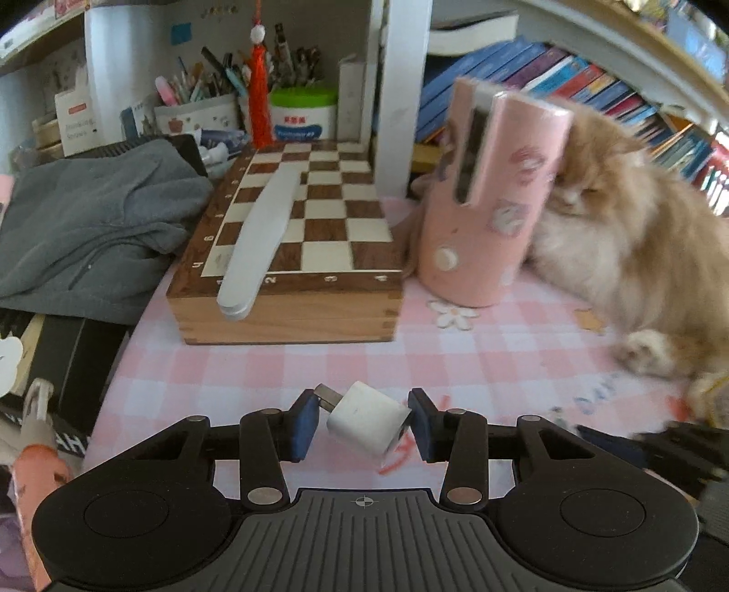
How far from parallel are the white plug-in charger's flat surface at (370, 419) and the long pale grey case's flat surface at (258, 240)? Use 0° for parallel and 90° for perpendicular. 25 degrees
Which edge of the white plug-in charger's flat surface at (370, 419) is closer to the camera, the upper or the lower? lower
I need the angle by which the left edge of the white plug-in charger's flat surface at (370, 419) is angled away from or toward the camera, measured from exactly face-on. away by 2 degrees
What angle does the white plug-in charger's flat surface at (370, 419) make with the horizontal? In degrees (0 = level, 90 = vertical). 12 degrees
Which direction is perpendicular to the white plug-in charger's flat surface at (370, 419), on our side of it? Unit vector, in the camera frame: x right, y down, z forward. x=-0.04, y=-0.59, z=-0.81
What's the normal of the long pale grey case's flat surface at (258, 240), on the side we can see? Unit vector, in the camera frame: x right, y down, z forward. x=0.34, y=-0.69, z=-0.64
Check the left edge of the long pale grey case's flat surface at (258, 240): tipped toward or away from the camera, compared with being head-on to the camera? toward
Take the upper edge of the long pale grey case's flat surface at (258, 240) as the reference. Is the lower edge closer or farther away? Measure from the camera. closer
